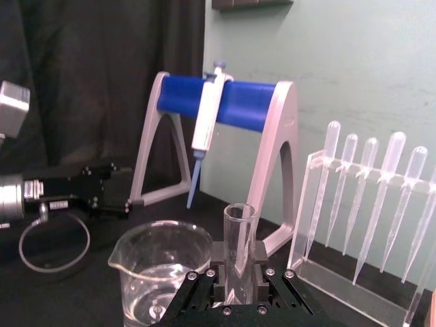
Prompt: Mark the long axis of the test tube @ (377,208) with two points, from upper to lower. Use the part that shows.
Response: (399,132) and (354,284)

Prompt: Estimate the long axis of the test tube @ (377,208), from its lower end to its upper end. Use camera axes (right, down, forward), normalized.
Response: [0.05, -0.94, -0.34]

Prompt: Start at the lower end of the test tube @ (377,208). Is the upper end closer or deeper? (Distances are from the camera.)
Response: closer

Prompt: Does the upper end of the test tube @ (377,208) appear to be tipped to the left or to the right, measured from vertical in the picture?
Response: right

